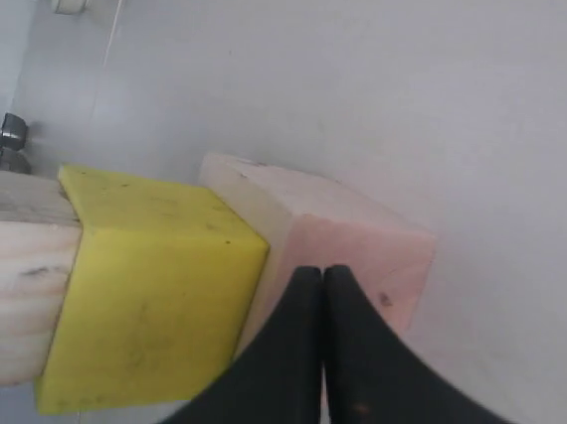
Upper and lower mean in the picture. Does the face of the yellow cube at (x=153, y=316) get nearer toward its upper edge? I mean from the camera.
yes
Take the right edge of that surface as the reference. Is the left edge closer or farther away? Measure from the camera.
closer
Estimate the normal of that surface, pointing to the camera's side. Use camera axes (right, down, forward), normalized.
x=0.51, y=0.27, z=-0.82
